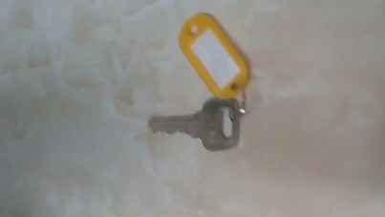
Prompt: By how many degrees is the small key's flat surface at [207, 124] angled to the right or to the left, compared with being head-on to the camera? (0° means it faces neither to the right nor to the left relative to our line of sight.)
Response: 34° left

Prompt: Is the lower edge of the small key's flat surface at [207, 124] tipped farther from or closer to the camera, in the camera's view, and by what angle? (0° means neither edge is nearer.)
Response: 8° closer

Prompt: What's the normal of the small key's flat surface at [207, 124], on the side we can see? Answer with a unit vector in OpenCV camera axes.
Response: [-0.58, -0.14, -0.80]

